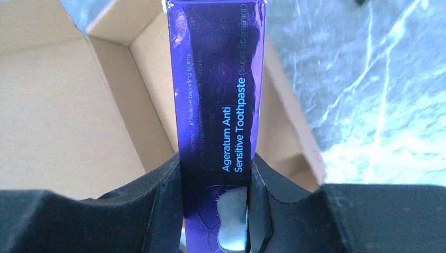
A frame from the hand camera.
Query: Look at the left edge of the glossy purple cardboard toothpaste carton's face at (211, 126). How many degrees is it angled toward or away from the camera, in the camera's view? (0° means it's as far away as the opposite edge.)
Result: away by 8 degrees
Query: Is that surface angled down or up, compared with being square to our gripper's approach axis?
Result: up
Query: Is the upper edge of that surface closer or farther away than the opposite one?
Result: closer
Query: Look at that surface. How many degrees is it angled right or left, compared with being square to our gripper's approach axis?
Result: left by 4 degrees
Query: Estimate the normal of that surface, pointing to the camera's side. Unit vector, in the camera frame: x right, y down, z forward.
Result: [-0.09, 0.33, -0.94]
